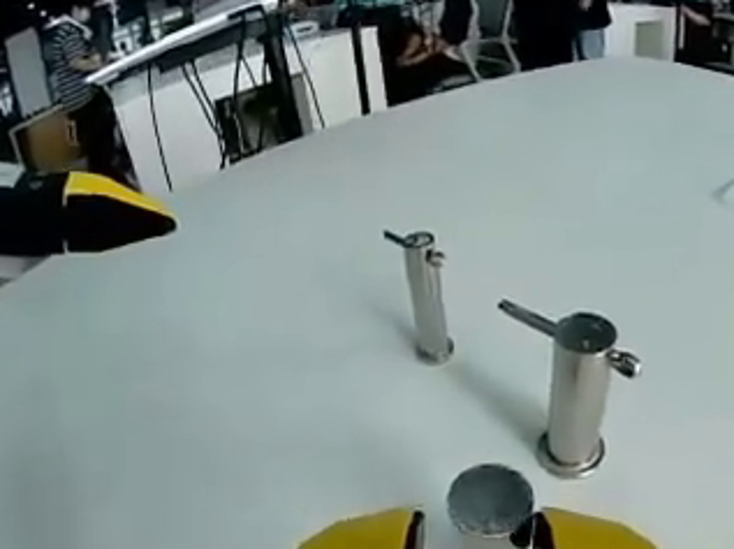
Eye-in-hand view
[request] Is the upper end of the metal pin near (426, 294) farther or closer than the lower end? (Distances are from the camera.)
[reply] closer
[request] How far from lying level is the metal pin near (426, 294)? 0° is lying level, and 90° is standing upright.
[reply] 89°
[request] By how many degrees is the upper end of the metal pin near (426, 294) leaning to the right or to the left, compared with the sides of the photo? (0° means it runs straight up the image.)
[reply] 8° left
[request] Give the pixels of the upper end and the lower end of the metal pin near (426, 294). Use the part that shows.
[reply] (417, 226) and (436, 363)
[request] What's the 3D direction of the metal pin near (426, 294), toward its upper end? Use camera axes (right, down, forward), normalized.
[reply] [-0.18, -0.82, -0.54]
